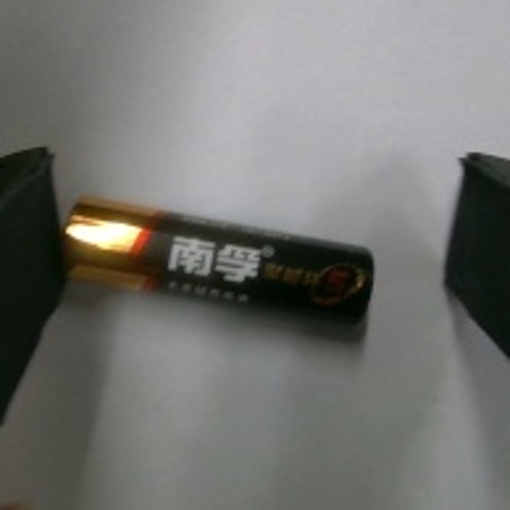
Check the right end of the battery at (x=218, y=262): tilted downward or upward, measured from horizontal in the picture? down
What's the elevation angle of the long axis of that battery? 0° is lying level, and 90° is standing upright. 3 degrees
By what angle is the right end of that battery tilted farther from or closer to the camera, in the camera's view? closer by 4 degrees
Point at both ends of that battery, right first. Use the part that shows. (x=372, y=289) and (x=64, y=235)
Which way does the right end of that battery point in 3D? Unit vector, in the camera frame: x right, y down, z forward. [0.99, 0.17, -0.01]
